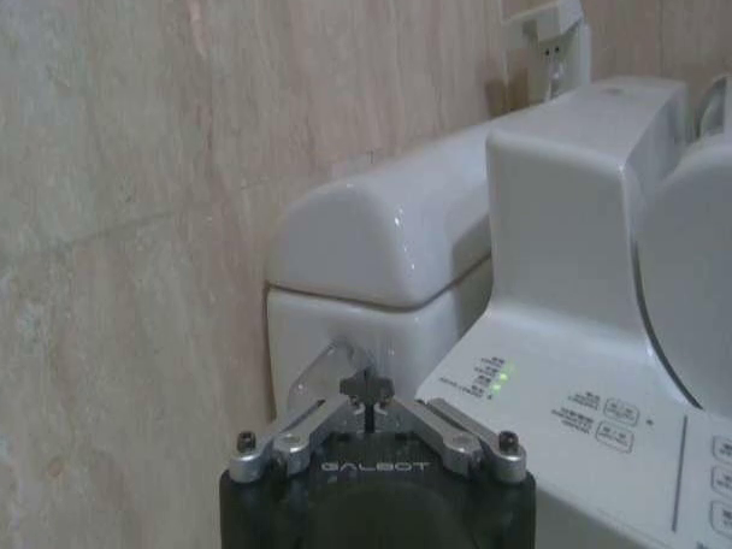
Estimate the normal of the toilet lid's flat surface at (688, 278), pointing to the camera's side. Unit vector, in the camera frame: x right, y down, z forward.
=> x=-0.63, y=0.32, z=-0.71
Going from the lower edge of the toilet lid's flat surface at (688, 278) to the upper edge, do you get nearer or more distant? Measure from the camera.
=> Nearer
